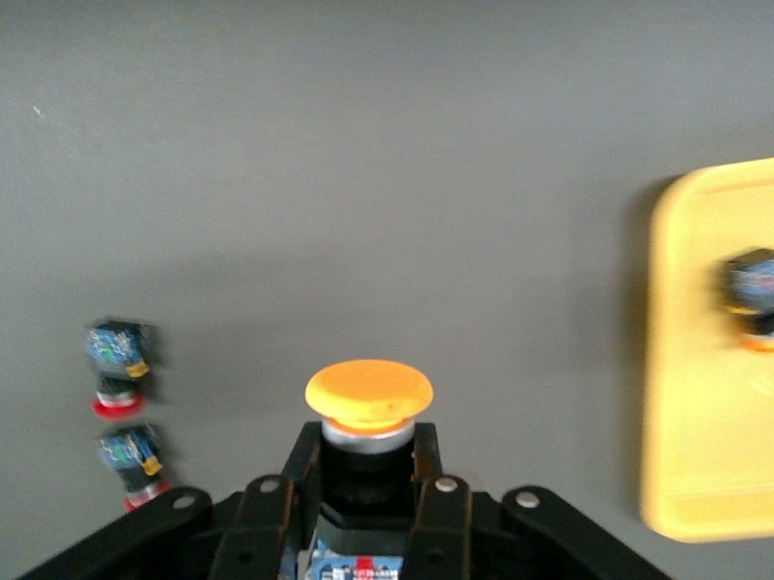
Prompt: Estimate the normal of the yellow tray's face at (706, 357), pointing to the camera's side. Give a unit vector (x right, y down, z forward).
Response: x=-0.02, y=0.33, z=-0.94

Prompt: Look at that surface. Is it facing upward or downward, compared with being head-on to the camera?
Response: down

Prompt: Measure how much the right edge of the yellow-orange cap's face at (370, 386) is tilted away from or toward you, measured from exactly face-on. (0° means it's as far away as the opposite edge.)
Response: 0 degrees

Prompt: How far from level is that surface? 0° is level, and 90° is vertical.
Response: 89 degrees

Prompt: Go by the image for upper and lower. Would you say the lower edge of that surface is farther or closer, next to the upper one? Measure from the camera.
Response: closer

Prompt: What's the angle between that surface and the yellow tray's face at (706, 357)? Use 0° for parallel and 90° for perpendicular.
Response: 89 degrees

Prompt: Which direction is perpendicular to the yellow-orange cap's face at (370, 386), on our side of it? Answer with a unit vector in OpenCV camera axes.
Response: x=0.01, y=-0.95, z=-0.31

